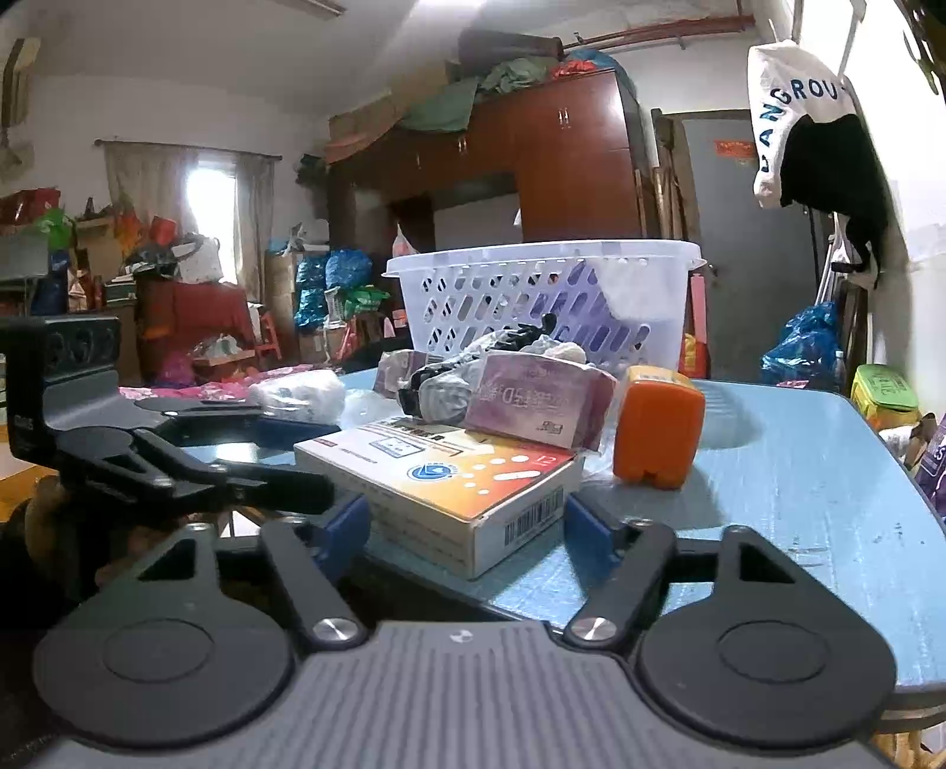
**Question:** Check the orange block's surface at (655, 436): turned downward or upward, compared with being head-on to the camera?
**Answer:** down

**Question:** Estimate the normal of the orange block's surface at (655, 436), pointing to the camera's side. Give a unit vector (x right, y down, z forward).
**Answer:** [-0.38, 0.16, -0.91]

